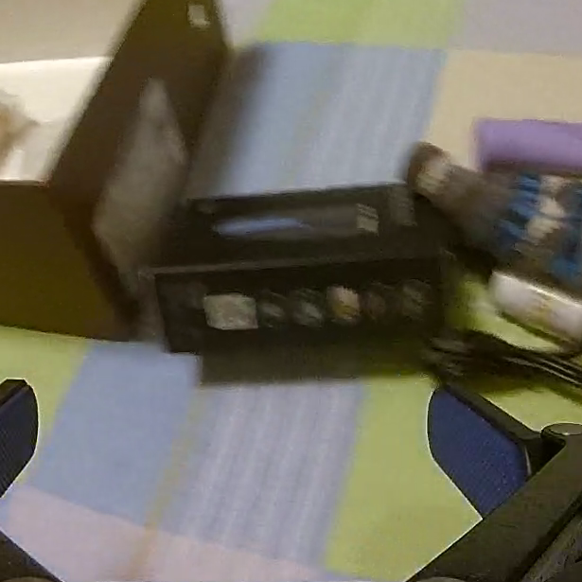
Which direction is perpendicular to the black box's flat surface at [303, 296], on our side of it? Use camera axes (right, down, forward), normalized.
(-0.13, 0.44, -0.89)

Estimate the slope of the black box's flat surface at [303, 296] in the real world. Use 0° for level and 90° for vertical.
62°.

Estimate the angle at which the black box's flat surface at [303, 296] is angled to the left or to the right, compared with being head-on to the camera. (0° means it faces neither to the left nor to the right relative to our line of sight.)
7° left.

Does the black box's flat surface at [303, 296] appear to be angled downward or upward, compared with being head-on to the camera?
Down.

